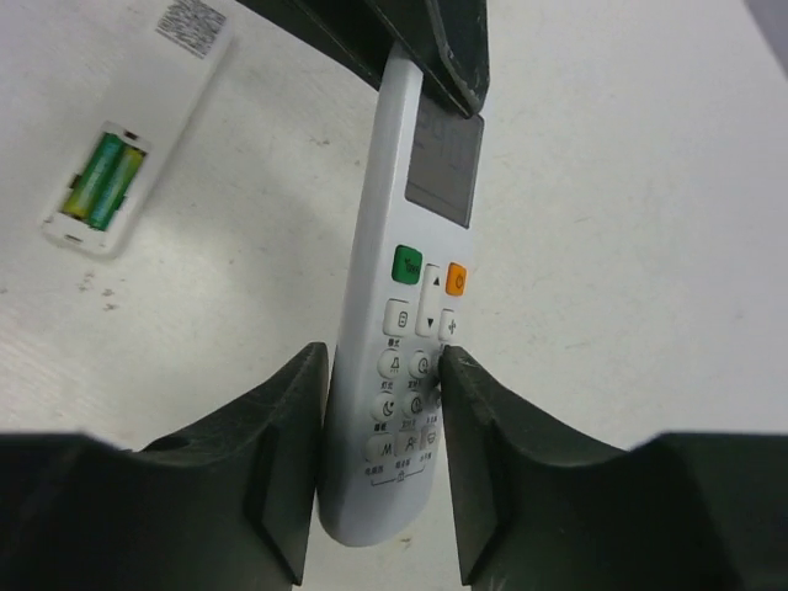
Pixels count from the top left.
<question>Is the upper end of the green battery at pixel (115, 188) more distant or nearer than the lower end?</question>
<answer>more distant</answer>
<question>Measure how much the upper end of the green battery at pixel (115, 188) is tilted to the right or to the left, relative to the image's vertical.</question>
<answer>to the right by 30°</answer>
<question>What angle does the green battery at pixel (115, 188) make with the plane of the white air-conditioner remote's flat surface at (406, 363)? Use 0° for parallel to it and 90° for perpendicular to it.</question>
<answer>3°</answer>
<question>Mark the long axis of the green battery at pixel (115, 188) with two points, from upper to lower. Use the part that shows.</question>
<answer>(137, 149) and (93, 227)</answer>
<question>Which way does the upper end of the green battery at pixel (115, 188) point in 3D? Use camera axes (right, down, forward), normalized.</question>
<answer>(0.38, -0.90, 0.19)</answer>
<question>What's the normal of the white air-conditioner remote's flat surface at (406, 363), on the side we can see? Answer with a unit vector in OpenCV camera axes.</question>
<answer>(0.70, 0.09, -0.71)</answer>
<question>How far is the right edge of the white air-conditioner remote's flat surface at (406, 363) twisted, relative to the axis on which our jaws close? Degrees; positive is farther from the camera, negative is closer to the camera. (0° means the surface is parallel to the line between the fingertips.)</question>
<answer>44</answer>
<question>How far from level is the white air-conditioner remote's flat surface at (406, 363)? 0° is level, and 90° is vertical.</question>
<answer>21°</answer>
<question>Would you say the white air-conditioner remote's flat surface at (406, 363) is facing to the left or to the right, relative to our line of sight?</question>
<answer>to the right</answer>
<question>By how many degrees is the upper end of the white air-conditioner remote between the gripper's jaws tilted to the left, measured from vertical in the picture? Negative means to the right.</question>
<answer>-7</answer>
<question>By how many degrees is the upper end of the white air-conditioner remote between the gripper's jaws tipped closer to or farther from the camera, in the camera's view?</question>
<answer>farther from the camera by 1°</answer>
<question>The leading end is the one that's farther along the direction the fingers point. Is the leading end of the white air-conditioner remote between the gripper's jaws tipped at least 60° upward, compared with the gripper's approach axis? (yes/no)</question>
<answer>no</answer>
